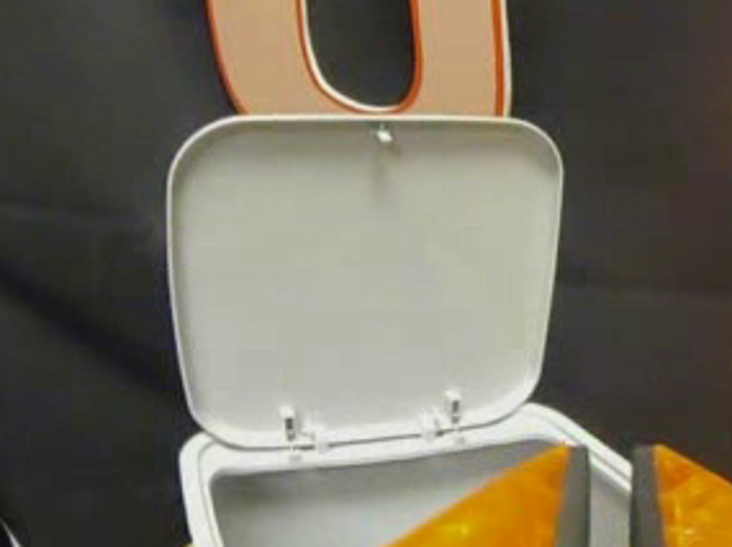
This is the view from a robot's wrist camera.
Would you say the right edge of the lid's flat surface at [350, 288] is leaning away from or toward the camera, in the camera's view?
Away.
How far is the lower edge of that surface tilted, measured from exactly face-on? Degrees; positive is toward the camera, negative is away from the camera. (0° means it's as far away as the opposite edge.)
-26
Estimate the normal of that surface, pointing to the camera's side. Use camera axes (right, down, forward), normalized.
x=0.30, y=0.41, z=-0.86
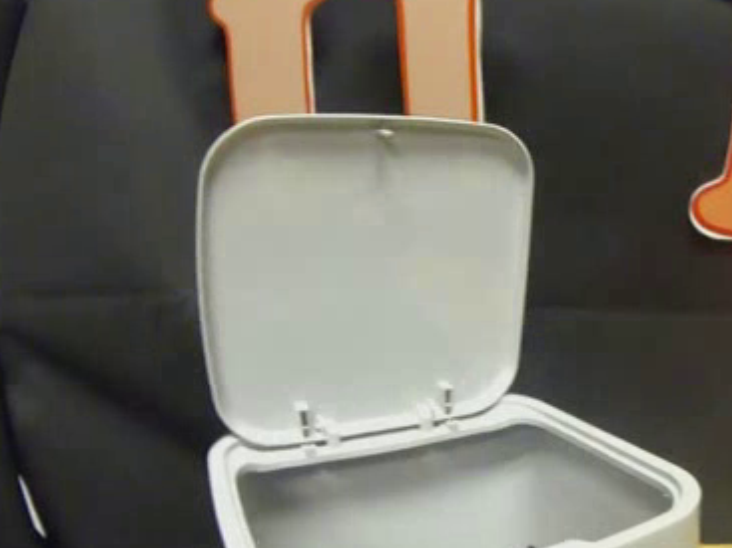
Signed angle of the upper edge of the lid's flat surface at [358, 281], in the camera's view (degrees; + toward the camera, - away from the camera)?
14
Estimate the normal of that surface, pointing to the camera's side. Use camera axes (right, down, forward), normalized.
x=0.33, y=0.21, z=-0.92
